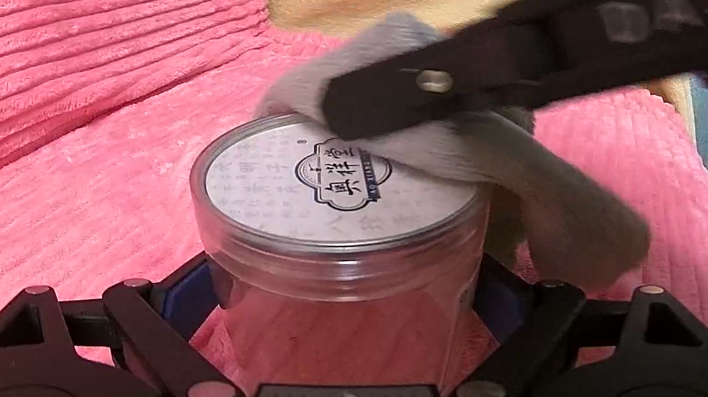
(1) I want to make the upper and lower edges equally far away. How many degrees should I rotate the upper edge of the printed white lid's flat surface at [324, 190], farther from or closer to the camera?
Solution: turn it closer to the camera by 53 degrees
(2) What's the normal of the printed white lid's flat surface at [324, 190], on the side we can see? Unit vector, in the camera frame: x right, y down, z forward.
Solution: [0.01, -0.79, -0.62]
